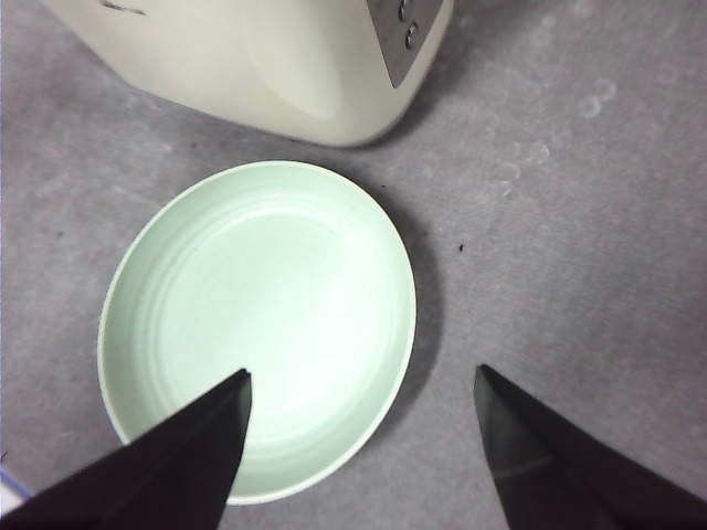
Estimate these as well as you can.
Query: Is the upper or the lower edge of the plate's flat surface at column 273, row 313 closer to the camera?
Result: Lower
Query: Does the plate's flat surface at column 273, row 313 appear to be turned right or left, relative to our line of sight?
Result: Left
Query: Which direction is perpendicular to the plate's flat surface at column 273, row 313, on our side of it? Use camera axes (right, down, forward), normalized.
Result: [-0.22, -0.31, -0.93]
